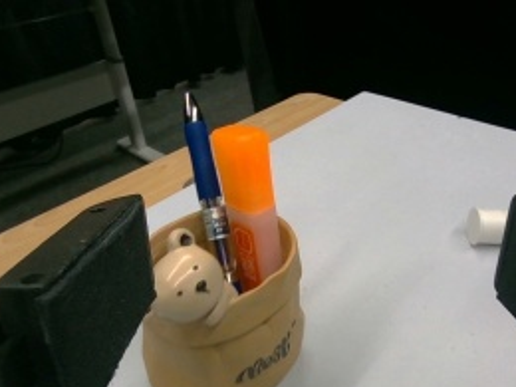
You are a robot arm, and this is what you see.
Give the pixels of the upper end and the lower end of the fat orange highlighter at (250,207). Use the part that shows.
(235,124) and (265,287)
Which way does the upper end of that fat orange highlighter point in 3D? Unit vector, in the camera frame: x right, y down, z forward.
x=-0.16, y=-0.93, z=-0.32
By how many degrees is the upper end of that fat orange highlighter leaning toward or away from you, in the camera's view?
21 deg toward
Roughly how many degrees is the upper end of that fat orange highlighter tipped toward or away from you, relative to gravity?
14 deg away
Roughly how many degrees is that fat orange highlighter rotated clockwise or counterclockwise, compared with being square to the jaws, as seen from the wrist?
7 deg CCW
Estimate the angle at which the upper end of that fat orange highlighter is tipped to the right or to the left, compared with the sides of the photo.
10 deg left
